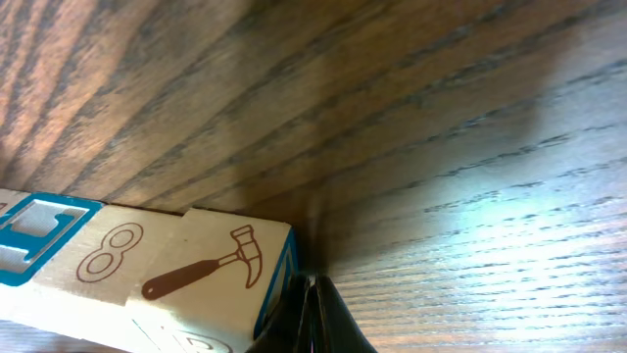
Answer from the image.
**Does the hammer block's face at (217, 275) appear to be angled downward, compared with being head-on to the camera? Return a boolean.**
false

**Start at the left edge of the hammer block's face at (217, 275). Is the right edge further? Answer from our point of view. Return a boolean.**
false

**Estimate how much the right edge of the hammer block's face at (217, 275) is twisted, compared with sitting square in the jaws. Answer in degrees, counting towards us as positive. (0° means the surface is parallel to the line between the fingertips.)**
7

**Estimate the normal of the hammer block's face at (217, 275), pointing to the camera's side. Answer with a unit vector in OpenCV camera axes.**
(-0.11, -0.67, -0.73)

